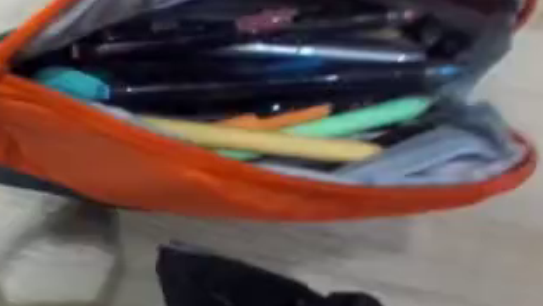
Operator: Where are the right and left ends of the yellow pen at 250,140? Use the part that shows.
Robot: 379,157 and 136,124
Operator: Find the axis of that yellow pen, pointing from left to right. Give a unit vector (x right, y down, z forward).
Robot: (0.93, 0.15, 0.33)
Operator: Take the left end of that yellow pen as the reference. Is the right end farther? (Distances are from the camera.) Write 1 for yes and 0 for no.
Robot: 1
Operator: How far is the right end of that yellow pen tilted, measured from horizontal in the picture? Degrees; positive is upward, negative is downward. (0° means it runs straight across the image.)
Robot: -8
